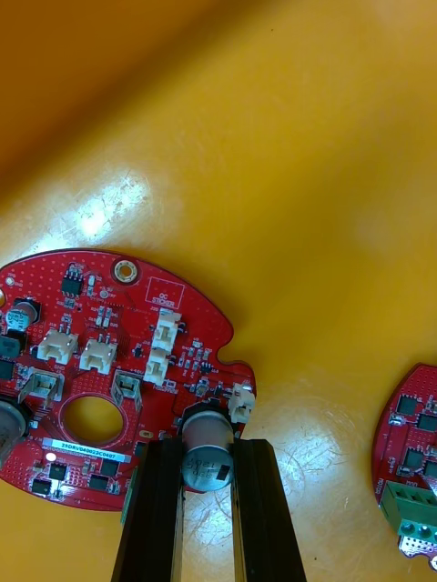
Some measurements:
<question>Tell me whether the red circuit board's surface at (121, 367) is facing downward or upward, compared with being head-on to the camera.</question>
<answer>Down.</answer>
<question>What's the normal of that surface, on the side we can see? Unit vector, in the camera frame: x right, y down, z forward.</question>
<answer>x=0.04, y=0.31, z=-0.95</answer>
